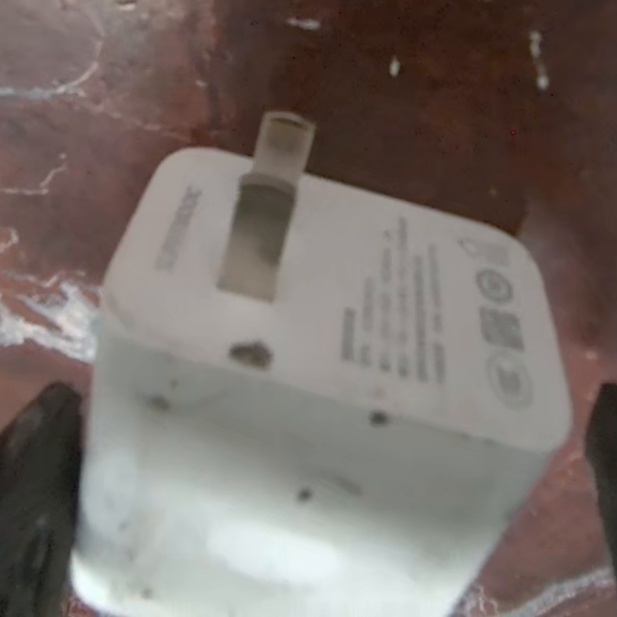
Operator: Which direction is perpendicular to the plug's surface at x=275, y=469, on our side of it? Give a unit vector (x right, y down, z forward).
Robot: [-0.08, 0.67, -0.74]
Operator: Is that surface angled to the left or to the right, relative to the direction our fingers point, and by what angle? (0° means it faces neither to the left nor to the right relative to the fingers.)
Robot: left by 4 degrees
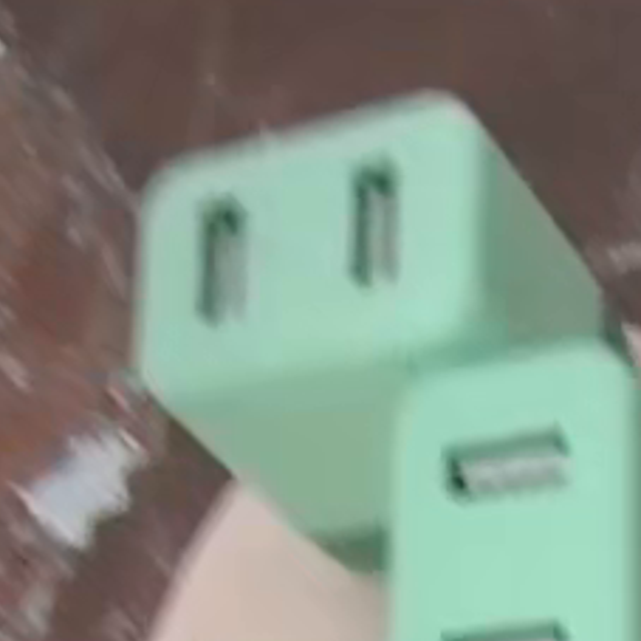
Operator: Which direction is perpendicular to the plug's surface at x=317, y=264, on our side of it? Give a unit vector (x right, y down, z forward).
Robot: [-0.48, -0.46, -0.74]
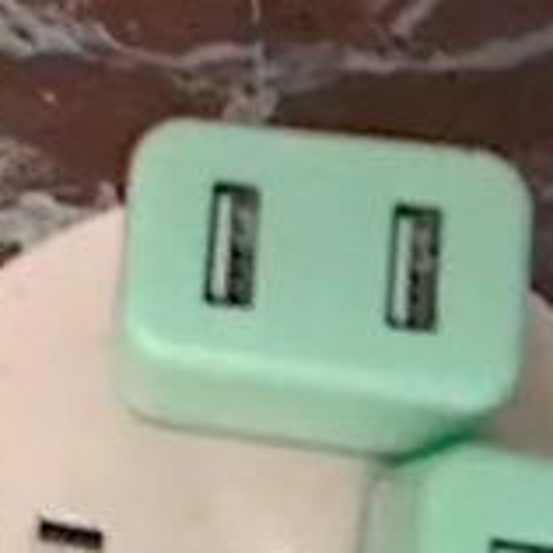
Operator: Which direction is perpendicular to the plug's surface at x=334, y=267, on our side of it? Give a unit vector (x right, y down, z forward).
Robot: [0.06, -0.19, -0.98]
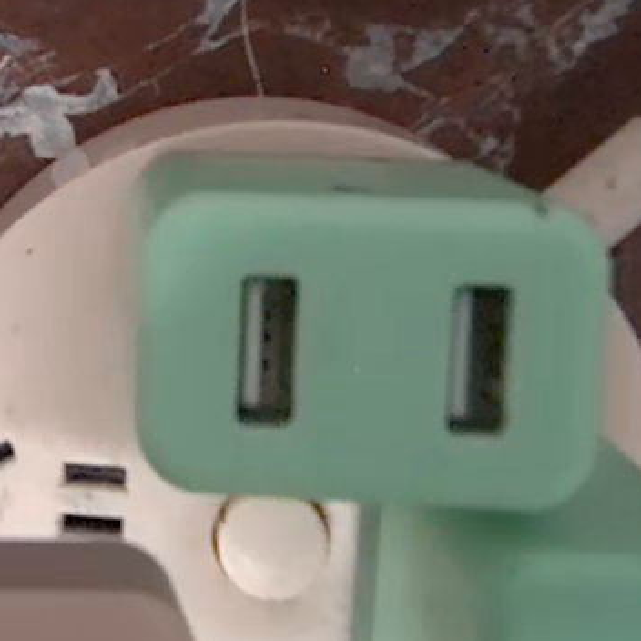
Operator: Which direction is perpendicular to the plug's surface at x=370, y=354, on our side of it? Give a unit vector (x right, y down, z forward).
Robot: [0.17, 0.22, -0.96]
